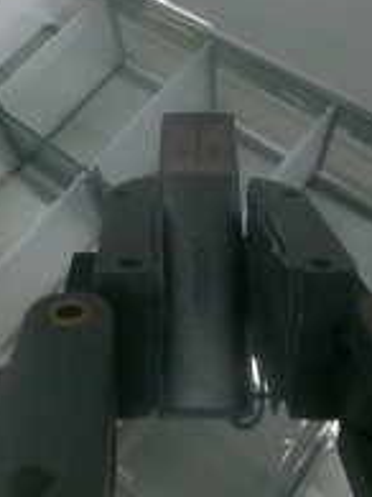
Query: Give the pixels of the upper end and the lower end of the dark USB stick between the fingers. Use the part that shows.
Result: 195,114 and 209,416
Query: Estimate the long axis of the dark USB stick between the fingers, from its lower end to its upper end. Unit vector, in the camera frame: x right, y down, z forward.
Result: x=-0.02, y=-0.86, z=0.51
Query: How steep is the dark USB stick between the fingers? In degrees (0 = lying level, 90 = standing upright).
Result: 9 degrees.
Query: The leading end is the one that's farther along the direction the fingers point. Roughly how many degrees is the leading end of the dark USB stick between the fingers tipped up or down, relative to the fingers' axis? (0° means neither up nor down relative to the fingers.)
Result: Up by 36 degrees.
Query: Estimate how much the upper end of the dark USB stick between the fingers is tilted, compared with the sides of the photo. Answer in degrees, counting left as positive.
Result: 3
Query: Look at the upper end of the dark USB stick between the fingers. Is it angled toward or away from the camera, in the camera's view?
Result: Away from the camera.
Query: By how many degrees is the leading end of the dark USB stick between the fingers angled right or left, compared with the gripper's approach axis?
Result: Right by 1 degree.
